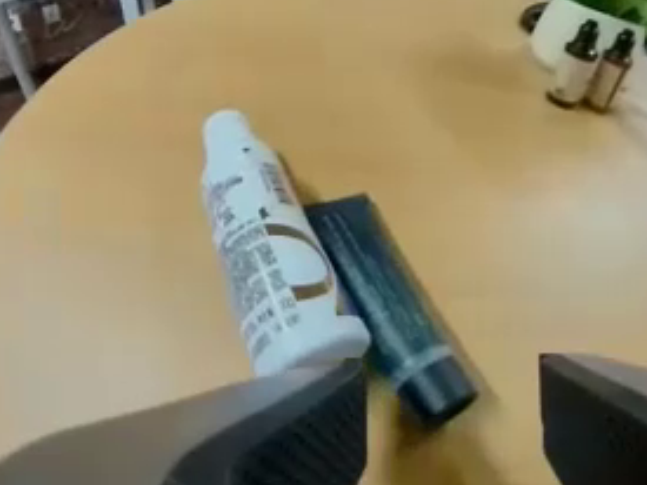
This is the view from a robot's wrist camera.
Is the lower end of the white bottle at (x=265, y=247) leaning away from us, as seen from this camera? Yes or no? No
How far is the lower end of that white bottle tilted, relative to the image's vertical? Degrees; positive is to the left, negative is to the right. -20
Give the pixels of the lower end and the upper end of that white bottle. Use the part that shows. (x=321, y=377) and (x=222, y=111)
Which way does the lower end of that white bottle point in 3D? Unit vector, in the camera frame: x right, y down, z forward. (0.37, 0.73, -0.57)
